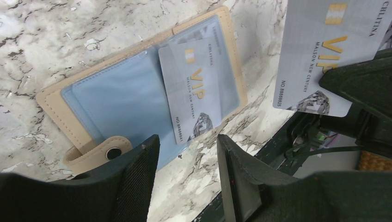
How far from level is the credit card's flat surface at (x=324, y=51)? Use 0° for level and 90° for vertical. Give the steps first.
Normal (right, down, forward): [-0.40, 0.55, -0.73]
Up: [0.58, 0.27, -0.77]
Result: 61 degrees.
